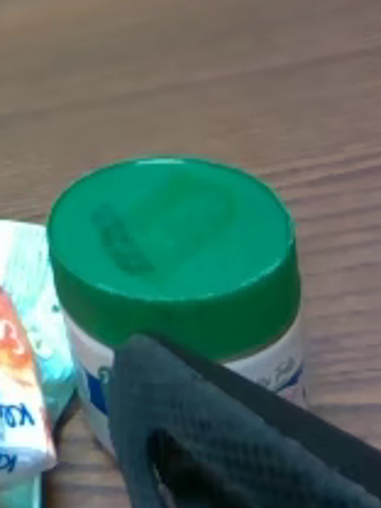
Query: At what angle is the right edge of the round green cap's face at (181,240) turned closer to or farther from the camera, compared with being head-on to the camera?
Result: closer to the camera by 5 degrees
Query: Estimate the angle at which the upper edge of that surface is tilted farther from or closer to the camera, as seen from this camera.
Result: farther from the camera by 47 degrees
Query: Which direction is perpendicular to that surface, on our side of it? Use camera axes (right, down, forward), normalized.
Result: (-0.05, -0.72, -0.69)
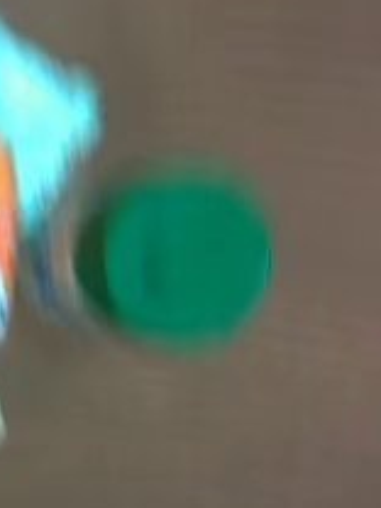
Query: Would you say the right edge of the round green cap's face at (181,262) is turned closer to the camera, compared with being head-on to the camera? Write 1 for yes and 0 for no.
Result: 0
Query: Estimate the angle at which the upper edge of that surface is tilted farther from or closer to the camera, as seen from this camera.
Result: closer to the camera by 5 degrees
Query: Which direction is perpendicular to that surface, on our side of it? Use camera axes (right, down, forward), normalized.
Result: (0.54, 0.06, -0.84)
